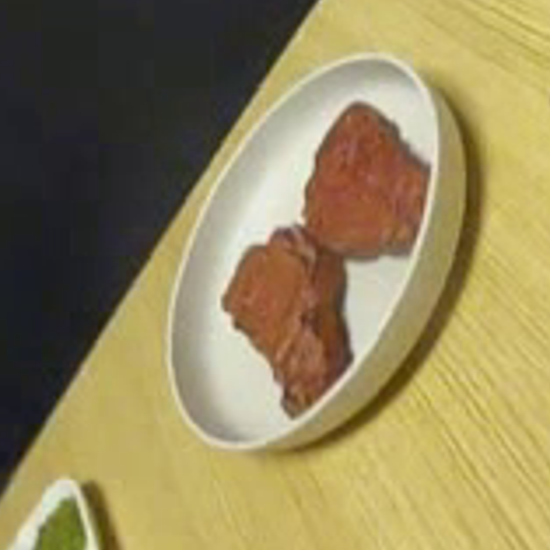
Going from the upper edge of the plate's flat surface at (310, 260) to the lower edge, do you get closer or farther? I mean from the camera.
Closer.

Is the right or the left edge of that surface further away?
Left.

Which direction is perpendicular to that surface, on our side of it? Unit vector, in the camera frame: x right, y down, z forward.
[-0.82, -0.32, -0.47]

